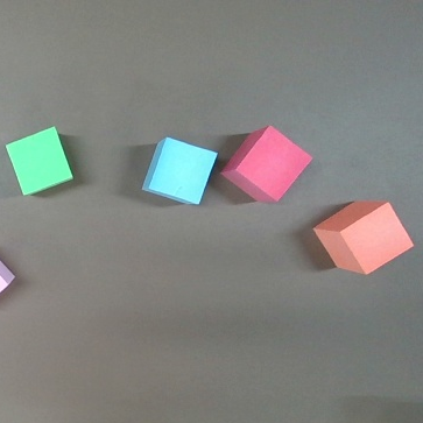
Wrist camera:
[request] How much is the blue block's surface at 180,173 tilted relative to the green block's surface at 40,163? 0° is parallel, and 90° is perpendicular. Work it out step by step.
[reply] Normal (right, down, forward): [0.27, 0.04, -0.96]
Other normal: [0.29, 0.04, -0.96]
Result: 1°.
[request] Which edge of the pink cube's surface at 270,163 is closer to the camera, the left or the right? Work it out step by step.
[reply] Normal (right, down, forward): [0.28, 0.03, -0.96]
Result: The left edge.
